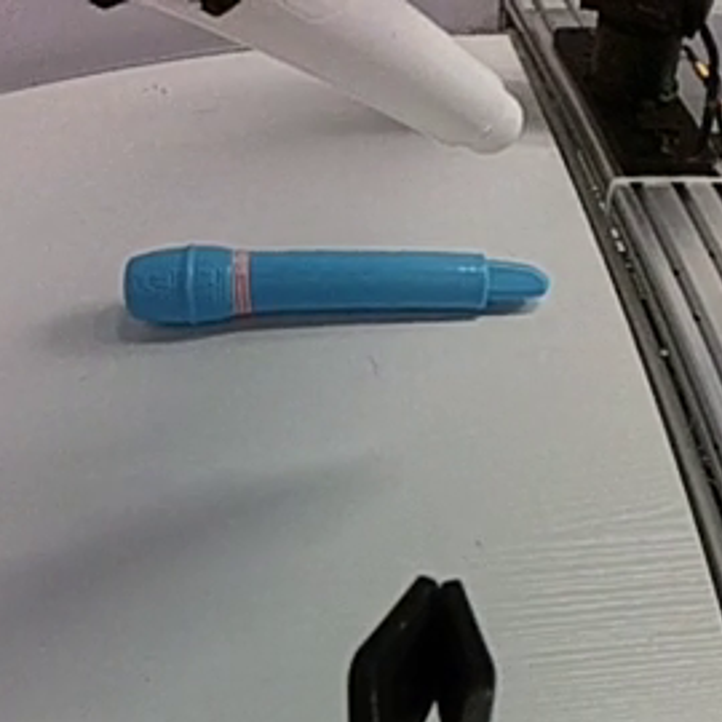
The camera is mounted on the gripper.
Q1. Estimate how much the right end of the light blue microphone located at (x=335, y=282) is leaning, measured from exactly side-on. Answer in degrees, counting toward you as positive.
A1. -1

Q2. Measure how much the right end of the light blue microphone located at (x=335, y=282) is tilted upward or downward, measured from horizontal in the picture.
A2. 0 degrees.

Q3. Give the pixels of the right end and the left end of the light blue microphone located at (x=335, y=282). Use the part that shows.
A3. (x=546, y=288) and (x=124, y=289)

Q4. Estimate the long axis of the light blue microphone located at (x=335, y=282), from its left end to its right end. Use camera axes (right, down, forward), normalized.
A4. [1.00, 0.00, 0.05]

